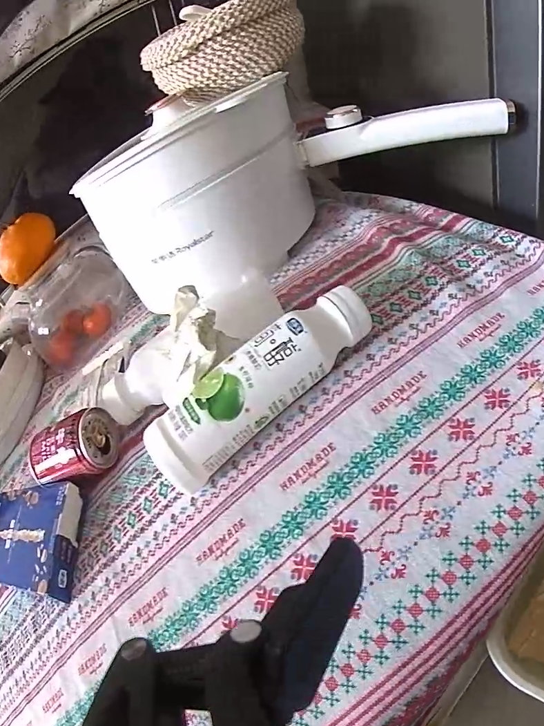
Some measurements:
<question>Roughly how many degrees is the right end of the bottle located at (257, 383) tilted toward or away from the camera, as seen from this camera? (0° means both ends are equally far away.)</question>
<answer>5 degrees away</answer>
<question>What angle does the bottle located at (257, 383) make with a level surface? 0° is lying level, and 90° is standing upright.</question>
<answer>1 degree</answer>
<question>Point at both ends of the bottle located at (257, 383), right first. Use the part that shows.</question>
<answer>(362, 302) and (162, 474)</answer>
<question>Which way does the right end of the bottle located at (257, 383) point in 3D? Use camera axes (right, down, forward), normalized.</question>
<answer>[0.78, -0.61, 0.14]</answer>
